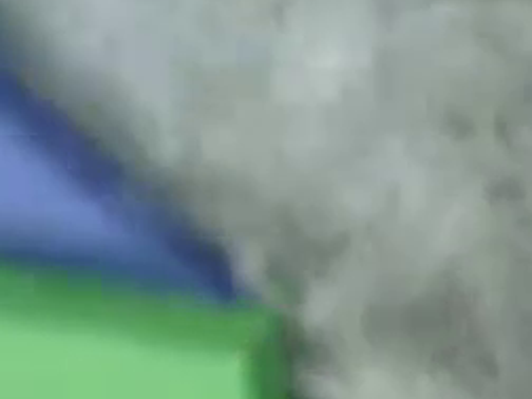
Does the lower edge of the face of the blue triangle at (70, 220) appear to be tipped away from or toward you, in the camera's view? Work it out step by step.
Normal (right, down, forward): x=-0.40, y=0.12, z=-0.91
Result: Away
